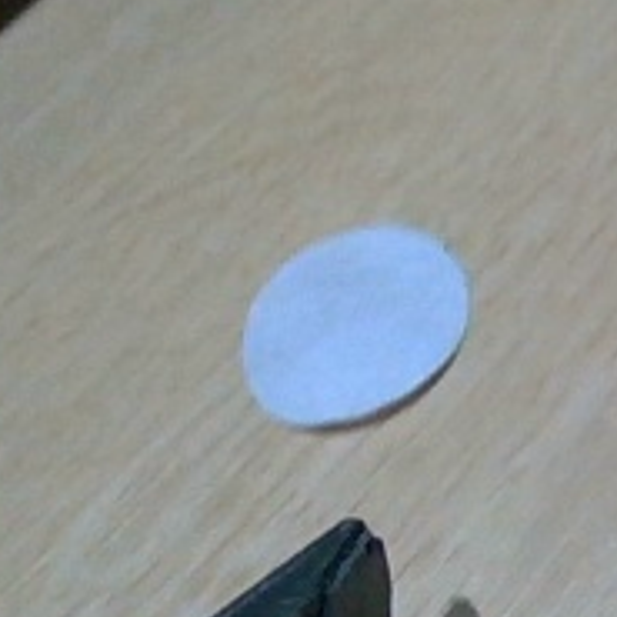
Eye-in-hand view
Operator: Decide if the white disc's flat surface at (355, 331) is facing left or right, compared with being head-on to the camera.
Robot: Left
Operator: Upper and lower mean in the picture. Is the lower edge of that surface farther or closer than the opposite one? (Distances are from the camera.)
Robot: Closer
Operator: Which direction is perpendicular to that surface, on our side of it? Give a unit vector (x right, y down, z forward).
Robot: x=-0.44, y=-0.53, z=-0.73
